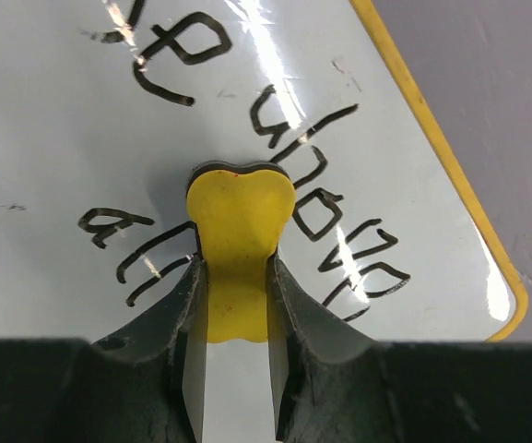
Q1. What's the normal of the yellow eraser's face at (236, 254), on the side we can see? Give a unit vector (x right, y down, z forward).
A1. [0.10, 0.41, -0.91]

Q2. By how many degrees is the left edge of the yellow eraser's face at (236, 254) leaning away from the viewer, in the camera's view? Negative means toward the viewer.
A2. -2

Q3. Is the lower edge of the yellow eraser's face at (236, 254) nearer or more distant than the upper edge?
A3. more distant

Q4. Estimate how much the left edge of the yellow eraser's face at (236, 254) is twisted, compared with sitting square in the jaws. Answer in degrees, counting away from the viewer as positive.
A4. -3

